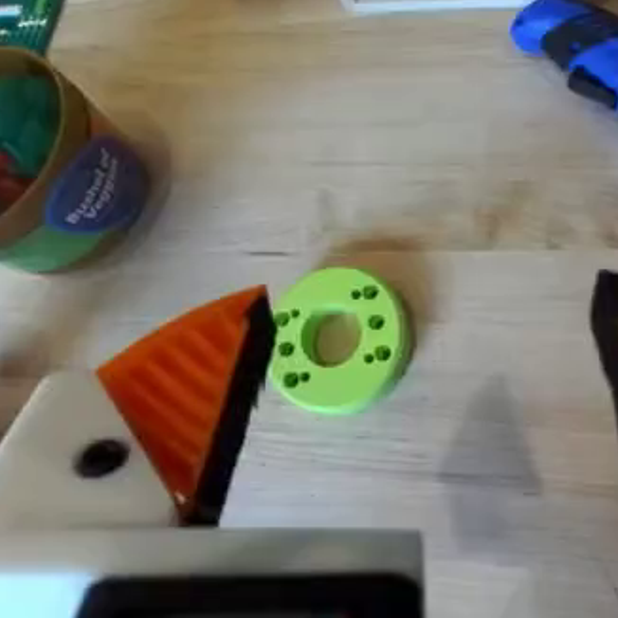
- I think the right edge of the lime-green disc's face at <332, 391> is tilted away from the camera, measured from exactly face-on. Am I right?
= No
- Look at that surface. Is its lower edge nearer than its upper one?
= Yes
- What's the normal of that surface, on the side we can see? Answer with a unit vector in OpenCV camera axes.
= x=-0.37, y=-0.31, z=-0.88
